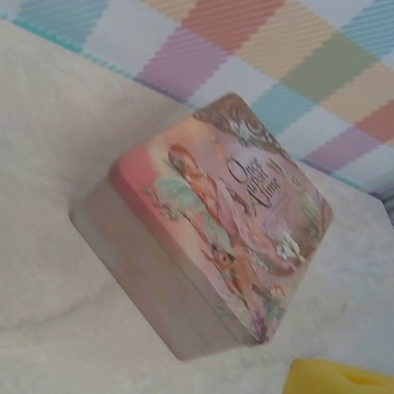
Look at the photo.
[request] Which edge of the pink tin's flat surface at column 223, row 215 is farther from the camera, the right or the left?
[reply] Right
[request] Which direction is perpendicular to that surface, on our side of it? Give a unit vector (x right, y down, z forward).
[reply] x=0.67, y=-0.48, z=-0.56
